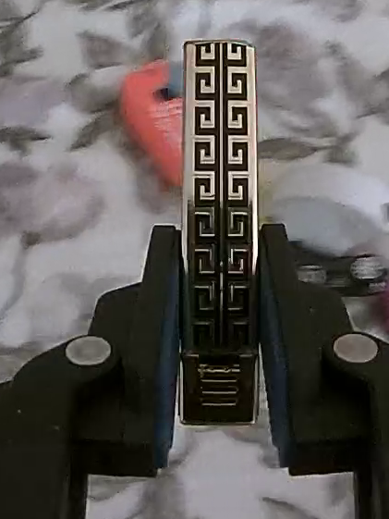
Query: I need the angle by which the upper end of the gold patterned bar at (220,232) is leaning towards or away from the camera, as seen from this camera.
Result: Away from the camera by 4 degrees
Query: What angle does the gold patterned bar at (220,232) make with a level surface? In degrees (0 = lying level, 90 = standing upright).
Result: 18 degrees
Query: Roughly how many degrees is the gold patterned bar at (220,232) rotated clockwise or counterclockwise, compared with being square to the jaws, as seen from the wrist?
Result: 0 degrees
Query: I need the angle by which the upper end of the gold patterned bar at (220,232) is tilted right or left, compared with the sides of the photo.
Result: 0 degrees
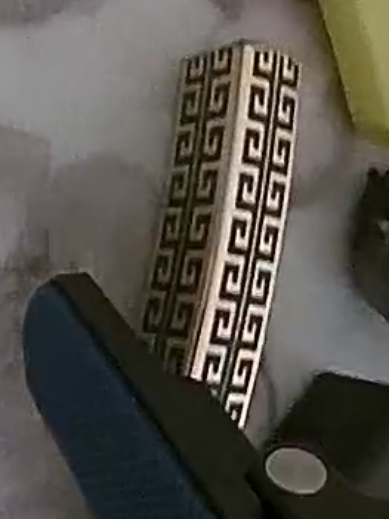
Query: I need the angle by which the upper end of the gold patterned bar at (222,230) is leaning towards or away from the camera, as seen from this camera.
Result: Away from the camera by 8 degrees
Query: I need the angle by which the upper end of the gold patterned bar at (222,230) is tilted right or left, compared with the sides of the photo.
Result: Right by 6 degrees
